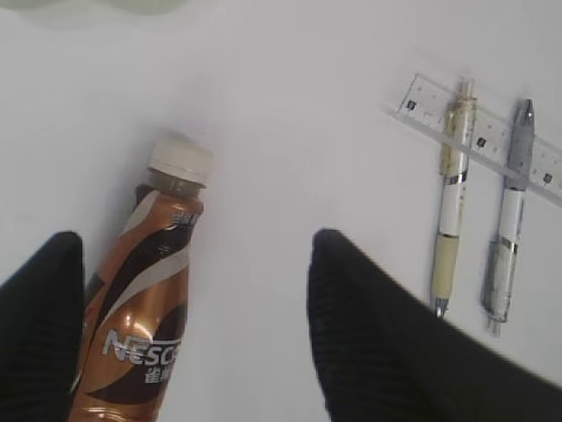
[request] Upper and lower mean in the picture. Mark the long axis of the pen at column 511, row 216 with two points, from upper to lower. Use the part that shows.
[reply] column 530, row 100 and column 491, row 334
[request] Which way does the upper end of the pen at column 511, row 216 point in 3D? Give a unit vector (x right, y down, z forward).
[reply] [0.16, -0.97, -0.18]
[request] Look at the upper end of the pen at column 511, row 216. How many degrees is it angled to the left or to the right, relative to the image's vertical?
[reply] 10 degrees to the right
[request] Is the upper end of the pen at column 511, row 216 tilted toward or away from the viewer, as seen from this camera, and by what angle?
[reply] 7 degrees toward the viewer
